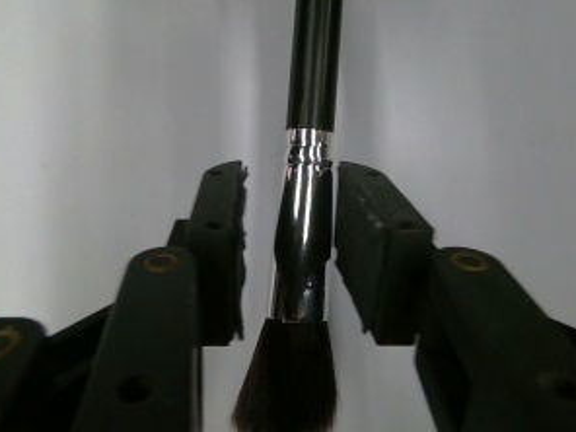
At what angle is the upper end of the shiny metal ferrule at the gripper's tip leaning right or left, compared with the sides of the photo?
5° right

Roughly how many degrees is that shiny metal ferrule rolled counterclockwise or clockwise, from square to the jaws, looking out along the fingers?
5° clockwise

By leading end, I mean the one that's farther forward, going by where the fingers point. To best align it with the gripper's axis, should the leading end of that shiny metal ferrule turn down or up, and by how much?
Turn it 73° down

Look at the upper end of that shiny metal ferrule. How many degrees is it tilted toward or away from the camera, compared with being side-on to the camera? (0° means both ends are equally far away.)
3° toward

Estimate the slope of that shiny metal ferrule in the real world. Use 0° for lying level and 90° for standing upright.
6°

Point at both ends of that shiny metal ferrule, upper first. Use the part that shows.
<314, 129> and <296, 323>

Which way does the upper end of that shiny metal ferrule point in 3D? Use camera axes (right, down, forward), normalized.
[0.09, -0.99, -0.04]

